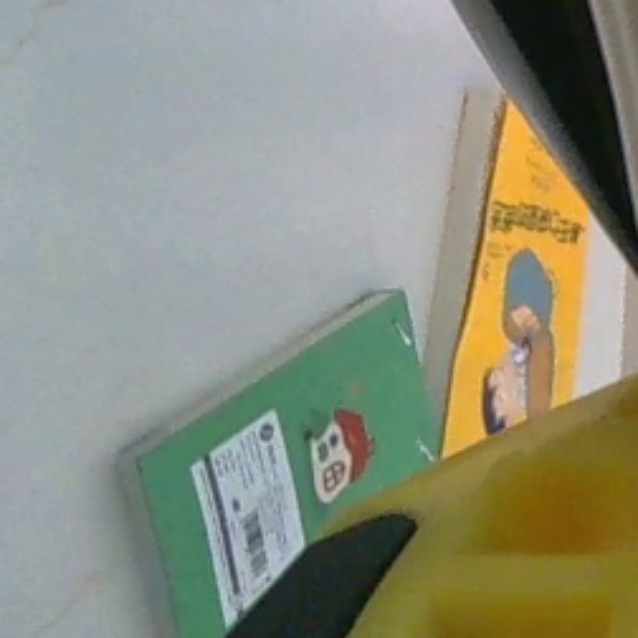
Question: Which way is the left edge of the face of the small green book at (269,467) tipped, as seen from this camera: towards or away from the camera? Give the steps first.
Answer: Normal (right, down, forward): (0.76, -0.01, -0.65)
Result: Towards the camera.

